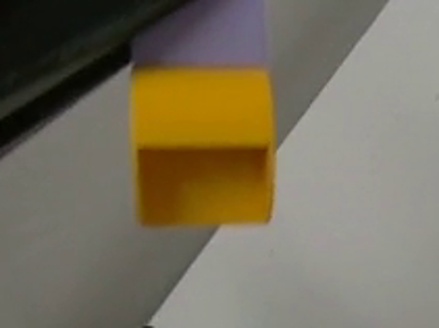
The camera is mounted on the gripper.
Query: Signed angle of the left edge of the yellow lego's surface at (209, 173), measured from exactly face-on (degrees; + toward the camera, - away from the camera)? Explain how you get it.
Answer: Normal (right, down, forward): x=0.05, y=0.21, z=-0.98
Result: 2
